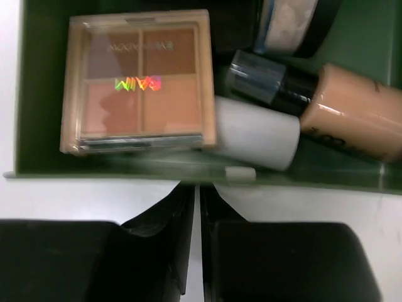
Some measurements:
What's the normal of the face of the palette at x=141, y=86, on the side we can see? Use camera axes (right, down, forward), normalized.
(-0.03, -0.16, -0.99)
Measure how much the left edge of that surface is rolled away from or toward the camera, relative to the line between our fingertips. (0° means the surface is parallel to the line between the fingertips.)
0°
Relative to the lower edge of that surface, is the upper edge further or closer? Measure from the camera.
Further
